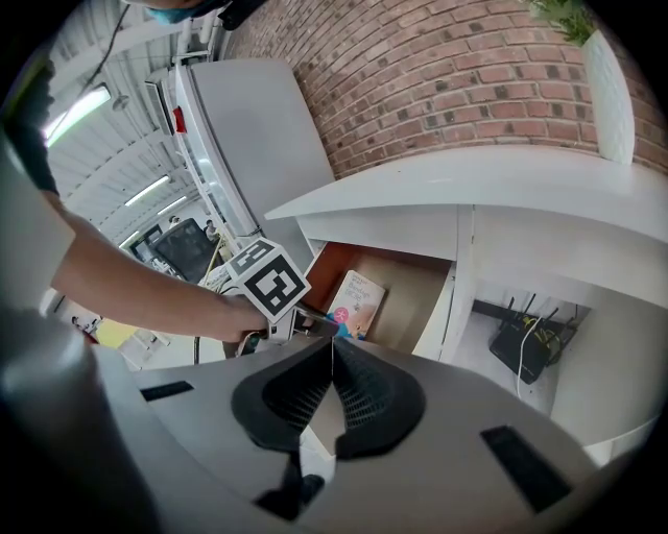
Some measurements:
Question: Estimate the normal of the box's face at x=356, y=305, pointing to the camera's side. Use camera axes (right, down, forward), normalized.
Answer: x=0.25, y=-0.10, z=-0.96

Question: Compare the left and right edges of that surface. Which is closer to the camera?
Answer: Left.

